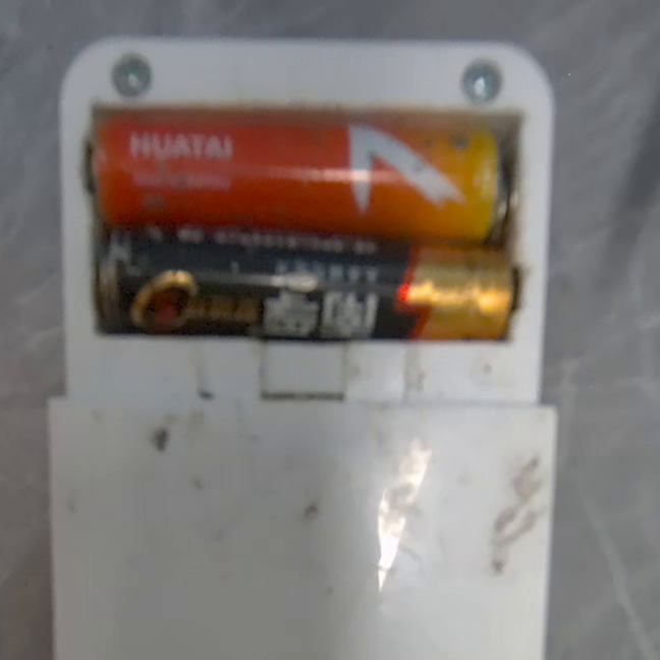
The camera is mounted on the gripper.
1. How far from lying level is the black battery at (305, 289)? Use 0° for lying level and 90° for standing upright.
25°
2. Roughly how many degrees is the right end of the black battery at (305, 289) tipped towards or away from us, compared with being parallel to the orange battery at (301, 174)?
1° towards
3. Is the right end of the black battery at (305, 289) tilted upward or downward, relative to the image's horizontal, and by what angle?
2° down
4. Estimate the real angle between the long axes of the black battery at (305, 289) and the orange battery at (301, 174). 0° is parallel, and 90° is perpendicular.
2°
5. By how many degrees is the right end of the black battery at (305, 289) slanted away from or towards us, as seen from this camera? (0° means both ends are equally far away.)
1° away
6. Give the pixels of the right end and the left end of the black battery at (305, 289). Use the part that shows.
(516, 295) and (95, 282)
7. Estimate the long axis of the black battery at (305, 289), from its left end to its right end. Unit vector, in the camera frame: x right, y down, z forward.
[1.00, 0.03, 0.05]
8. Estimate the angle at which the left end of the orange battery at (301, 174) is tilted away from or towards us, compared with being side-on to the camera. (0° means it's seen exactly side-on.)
1° towards
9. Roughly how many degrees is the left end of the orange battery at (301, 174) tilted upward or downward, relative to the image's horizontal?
4° up
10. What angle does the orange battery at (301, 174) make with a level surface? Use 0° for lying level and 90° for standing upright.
26°
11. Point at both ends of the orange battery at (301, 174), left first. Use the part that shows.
(89, 158) and (510, 189)
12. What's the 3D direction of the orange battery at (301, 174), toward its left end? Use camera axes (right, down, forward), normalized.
[-1.00, -0.07, -0.06]
